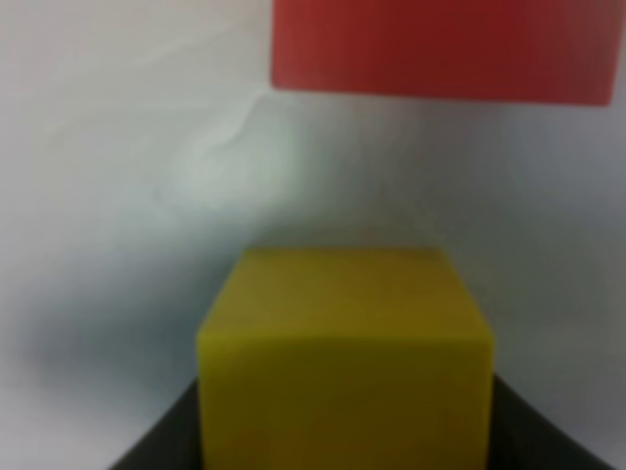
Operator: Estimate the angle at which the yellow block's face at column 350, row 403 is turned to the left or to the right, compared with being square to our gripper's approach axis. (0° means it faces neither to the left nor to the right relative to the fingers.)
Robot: 1° left.
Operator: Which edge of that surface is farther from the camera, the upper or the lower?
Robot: Lower.
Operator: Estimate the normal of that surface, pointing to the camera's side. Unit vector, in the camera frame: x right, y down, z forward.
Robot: x=-0.01, y=0.24, z=-0.97
